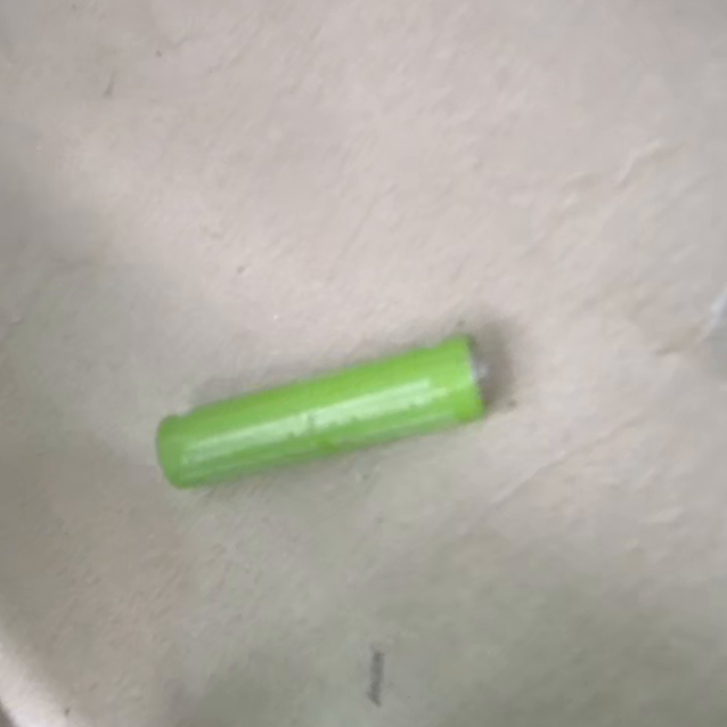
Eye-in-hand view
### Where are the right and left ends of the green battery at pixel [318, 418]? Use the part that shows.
[489, 371] and [158, 461]

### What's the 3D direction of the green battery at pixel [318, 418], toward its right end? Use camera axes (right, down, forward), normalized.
x=0.94, y=-0.26, z=-0.22

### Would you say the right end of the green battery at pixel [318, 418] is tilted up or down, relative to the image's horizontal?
Up

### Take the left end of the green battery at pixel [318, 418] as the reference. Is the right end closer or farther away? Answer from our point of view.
Closer

